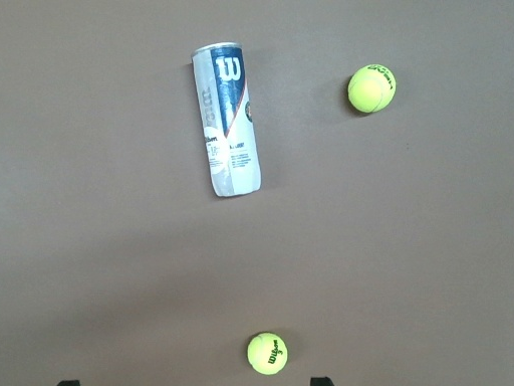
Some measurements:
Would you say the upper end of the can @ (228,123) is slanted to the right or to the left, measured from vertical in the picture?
left
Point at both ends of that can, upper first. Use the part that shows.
(214,44) and (241,194)
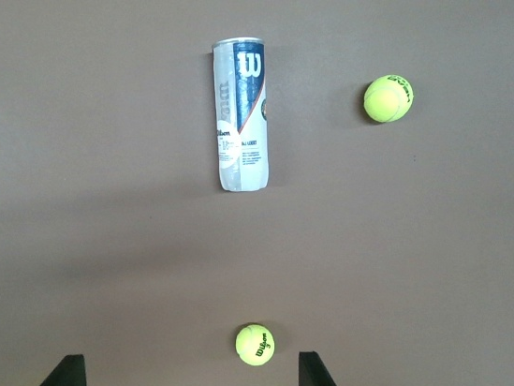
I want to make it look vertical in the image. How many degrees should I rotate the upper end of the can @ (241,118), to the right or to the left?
turn it 3 degrees right
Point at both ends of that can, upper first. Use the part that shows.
(236,37) and (245,191)
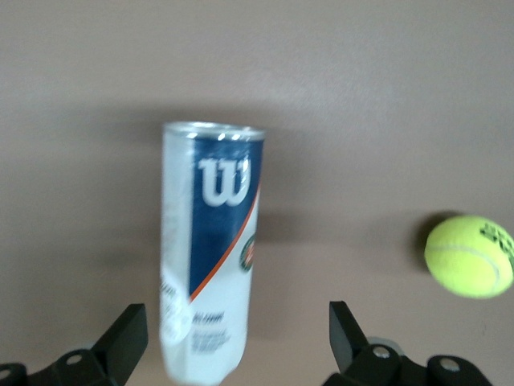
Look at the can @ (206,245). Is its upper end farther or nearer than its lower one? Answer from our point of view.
nearer
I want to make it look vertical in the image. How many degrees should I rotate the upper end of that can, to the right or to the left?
turn it 2 degrees left
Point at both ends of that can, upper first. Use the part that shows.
(211,122) and (202,385)
